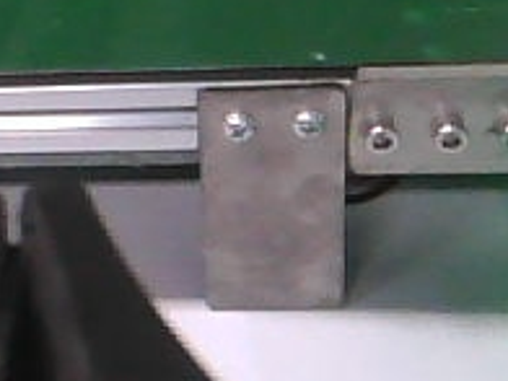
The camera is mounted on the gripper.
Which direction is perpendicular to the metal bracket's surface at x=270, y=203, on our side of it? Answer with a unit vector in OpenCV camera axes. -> [0.03, 0.68, -0.74]
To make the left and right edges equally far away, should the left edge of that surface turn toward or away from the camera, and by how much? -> Turn it 3 degrees away from the camera.
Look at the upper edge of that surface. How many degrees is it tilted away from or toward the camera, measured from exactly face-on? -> 43 degrees toward.
